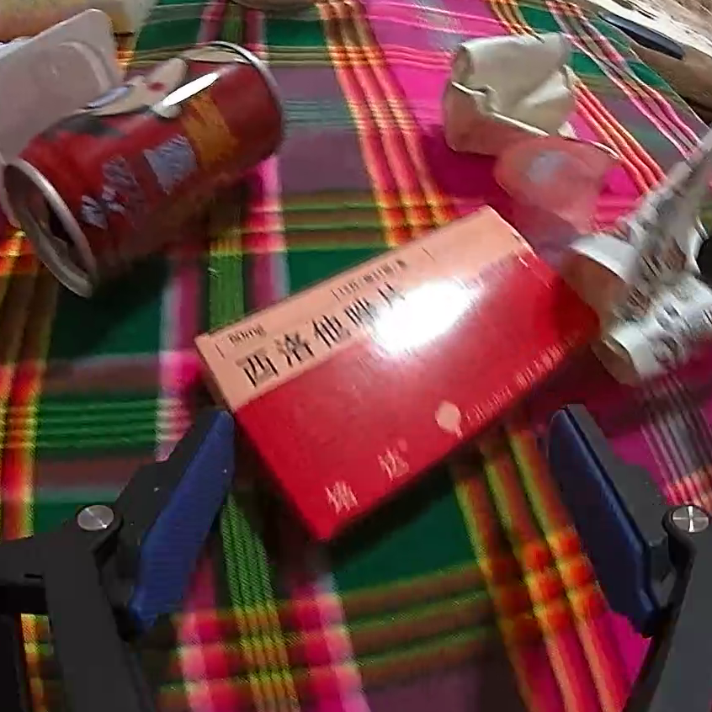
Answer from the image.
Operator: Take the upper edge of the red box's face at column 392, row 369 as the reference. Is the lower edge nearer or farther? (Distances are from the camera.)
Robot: Nearer
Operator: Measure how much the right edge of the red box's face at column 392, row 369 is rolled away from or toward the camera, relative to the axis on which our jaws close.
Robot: 10 degrees away
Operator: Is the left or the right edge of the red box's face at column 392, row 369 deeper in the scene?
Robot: Right
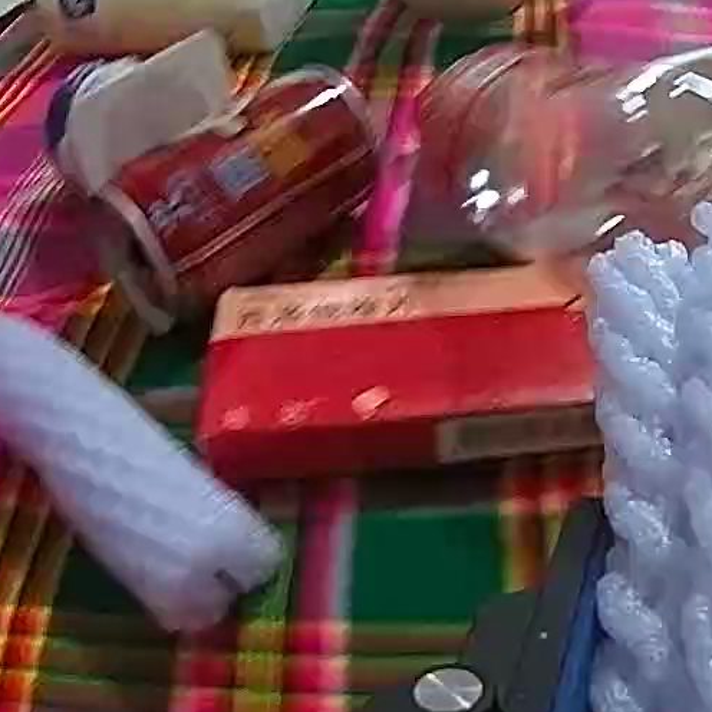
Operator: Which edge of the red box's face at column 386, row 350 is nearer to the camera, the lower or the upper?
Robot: Lower
